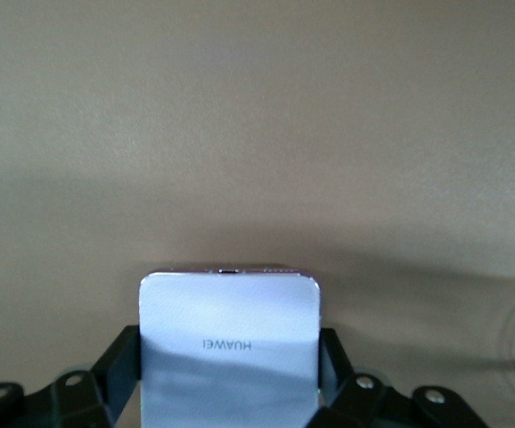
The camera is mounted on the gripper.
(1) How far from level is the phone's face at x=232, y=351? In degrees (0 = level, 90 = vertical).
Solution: 2°
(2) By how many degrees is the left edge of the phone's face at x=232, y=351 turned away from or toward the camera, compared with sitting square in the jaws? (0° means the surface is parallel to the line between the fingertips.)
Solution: away from the camera by 2°
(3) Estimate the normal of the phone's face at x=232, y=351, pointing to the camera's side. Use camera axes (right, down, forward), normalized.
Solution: [-0.03, 0.02, -1.00]
